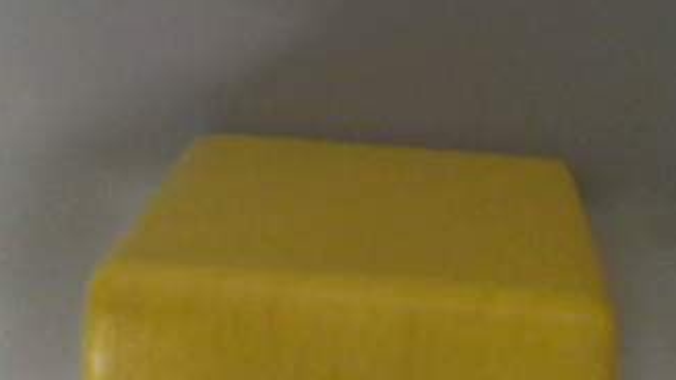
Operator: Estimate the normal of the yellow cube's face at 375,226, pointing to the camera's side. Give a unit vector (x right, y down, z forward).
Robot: (0.05, -0.94, -0.35)
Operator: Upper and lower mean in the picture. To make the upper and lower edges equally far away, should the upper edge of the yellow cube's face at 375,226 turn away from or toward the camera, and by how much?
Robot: Turn it toward the camera by 68 degrees
